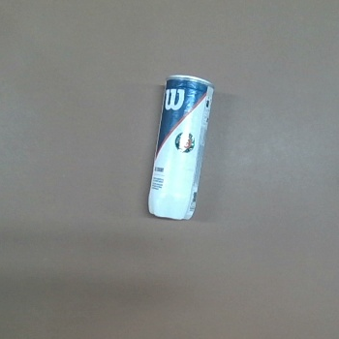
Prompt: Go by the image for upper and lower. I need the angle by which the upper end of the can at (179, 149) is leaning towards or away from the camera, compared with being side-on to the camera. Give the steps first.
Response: Ends: upper (190, 76); lower (168, 218)
Axis, lower to upper (right, down, forward): x=0.16, y=-0.99, z=0.00
Result: 3° away.

